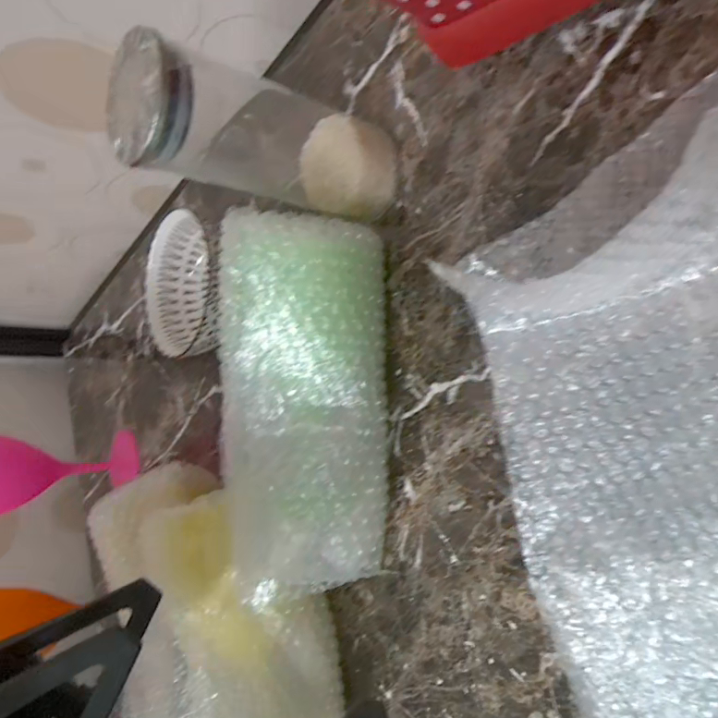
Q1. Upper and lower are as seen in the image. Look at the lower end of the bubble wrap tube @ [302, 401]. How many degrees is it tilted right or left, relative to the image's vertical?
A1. right by 1°

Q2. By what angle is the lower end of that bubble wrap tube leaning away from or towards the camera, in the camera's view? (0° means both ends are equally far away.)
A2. away by 6°

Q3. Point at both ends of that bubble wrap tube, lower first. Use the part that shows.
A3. [306, 592] and [299, 213]

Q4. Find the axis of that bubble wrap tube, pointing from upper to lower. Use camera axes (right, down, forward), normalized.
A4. (0.01, 1.00, 0.04)

